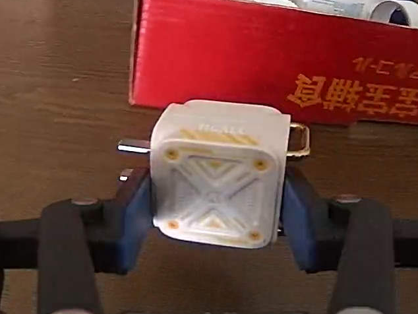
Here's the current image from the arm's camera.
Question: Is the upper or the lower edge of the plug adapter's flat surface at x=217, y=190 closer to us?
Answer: the upper edge

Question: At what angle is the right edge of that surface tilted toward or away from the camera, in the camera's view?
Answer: toward the camera by 5 degrees

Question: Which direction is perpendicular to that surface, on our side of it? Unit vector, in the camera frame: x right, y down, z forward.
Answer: (-0.10, 0.35, -0.93)

